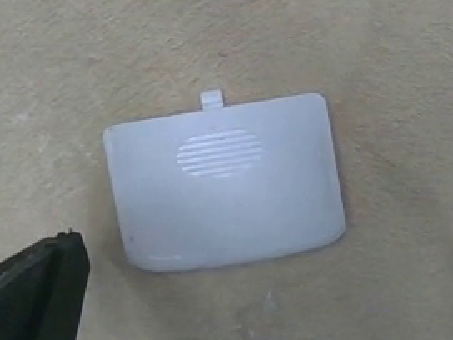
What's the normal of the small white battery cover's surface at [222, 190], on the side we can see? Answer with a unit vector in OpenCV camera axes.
(-0.06, 0.20, -0.98)
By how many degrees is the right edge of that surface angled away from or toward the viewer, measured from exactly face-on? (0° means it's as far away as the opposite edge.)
4° toward the viewer
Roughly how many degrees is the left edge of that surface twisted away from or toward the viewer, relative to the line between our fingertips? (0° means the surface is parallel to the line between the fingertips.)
1° toward the viewer
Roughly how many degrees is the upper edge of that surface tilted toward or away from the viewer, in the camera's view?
13° toward the viewer
